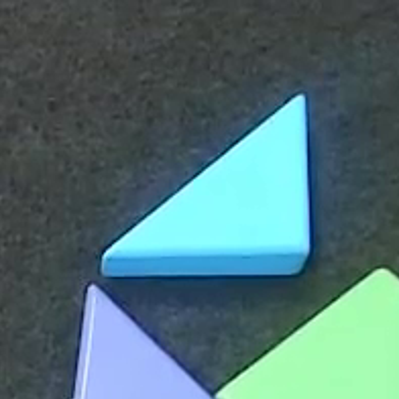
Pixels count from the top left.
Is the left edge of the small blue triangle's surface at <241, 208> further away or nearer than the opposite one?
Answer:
nearer
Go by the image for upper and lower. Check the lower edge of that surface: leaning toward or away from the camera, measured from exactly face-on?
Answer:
toward the camera
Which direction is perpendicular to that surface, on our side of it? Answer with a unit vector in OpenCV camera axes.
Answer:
[0.09, -0.58, -0.81]
